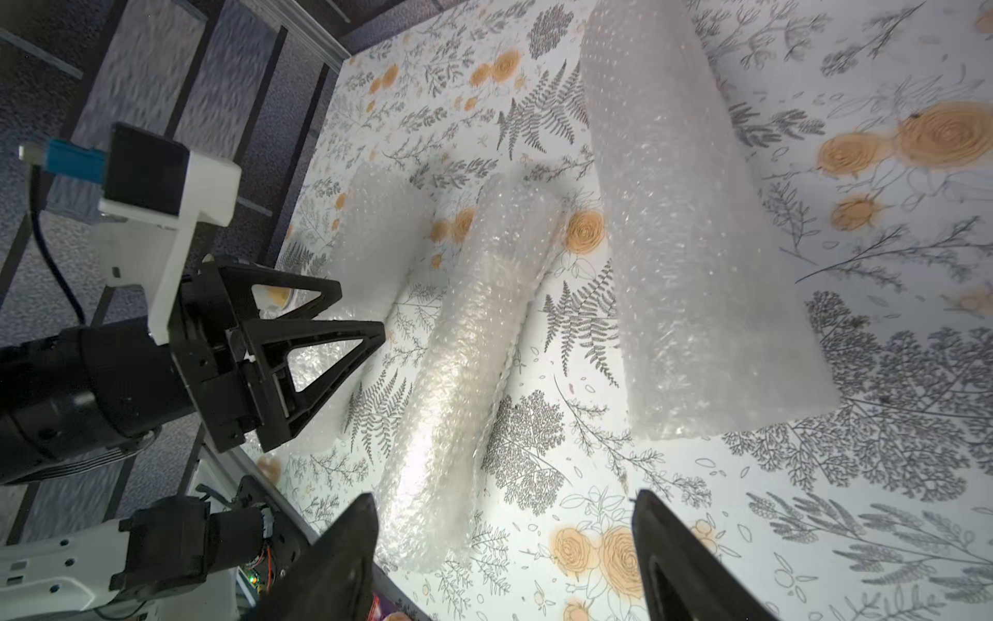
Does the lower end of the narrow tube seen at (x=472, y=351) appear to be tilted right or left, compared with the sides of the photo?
left
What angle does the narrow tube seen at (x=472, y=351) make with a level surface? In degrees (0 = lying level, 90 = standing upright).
1 degree
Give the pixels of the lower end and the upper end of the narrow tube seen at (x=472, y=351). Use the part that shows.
(x=401, y=569) and (x=534, y=162)
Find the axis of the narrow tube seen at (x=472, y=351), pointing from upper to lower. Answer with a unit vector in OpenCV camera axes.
x=-0.33, y=0.94, z=-0.09
